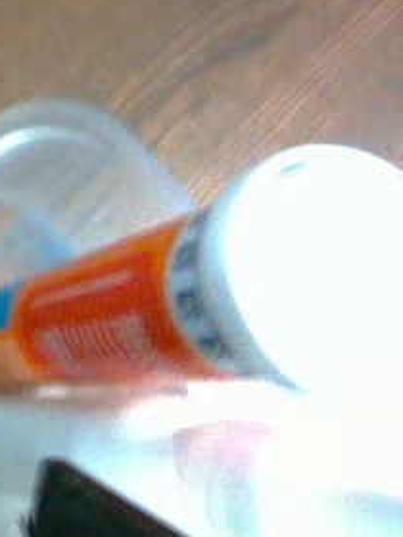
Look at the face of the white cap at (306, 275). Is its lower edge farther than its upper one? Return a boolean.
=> False
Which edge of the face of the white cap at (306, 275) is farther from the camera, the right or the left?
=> The right edge.
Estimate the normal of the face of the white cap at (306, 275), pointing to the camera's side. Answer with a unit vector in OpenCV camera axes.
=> (0.64, -0.16, -0.75)
